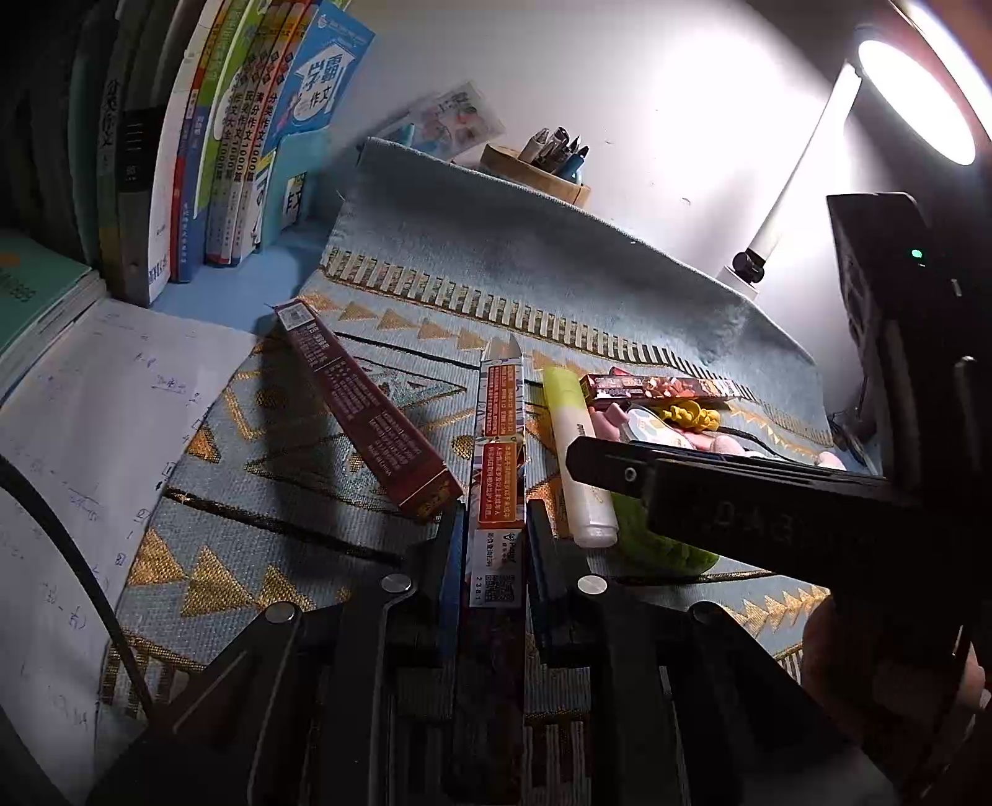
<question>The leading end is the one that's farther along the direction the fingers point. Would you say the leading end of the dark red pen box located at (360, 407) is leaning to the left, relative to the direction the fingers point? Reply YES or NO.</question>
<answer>YES</answer>
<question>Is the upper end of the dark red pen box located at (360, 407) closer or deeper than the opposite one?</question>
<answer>deeper</answer>
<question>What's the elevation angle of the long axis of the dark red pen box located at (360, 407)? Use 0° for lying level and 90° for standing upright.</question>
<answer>6°</answer>
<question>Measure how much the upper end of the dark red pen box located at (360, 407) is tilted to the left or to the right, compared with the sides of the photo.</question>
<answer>37° to the left</answer>
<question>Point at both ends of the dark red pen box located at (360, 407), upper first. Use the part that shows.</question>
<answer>(285, 299) and (442, 511)</answer>
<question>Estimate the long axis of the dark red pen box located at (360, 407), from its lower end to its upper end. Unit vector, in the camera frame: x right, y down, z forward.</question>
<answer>(-0.65, -0.59, 0.48)</answer>
